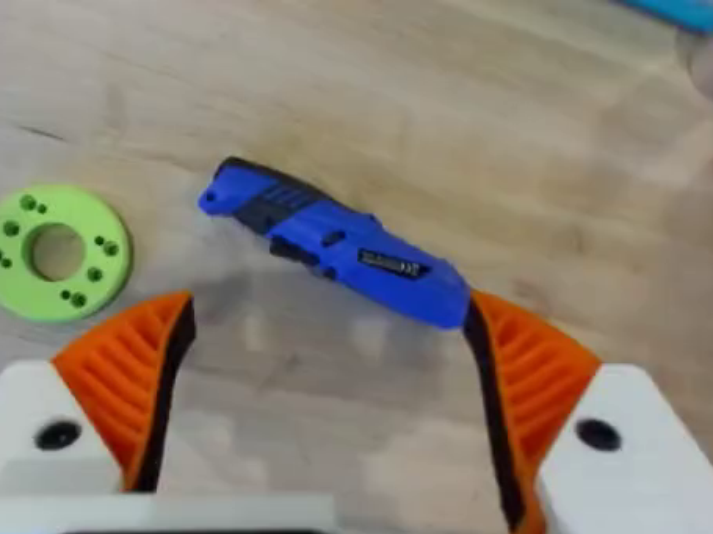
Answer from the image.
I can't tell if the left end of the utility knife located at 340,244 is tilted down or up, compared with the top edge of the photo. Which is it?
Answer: up
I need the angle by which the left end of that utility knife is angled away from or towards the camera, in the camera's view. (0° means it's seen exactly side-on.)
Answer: 2 degrees towards the camera
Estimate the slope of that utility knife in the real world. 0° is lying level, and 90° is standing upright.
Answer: 7 degrees
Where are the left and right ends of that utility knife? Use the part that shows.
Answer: 213,171 and 468,317
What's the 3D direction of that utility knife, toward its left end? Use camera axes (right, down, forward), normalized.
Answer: [-0.86, -0.50, -0.07]
